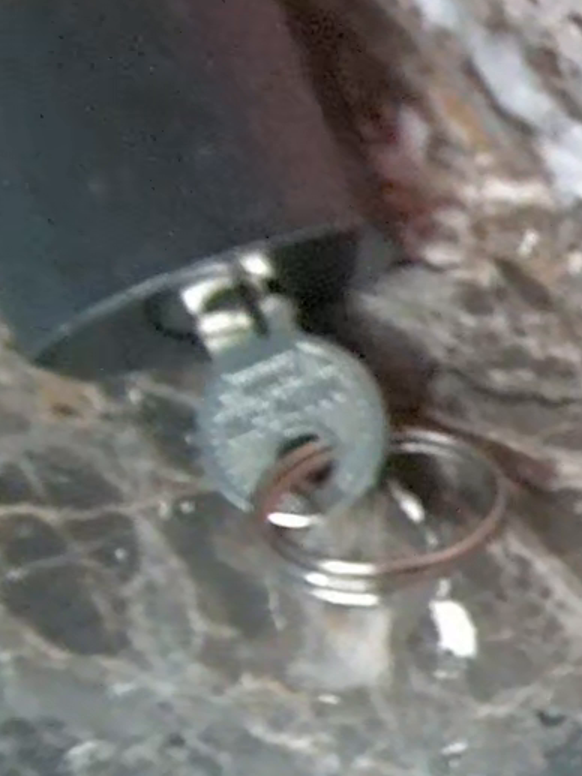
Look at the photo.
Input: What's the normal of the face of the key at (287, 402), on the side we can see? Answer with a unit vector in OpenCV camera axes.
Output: x=-0.51, y=-0.18, z=-0.84
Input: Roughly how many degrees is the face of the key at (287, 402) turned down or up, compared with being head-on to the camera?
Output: 11° up
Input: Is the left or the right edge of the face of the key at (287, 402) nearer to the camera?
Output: right
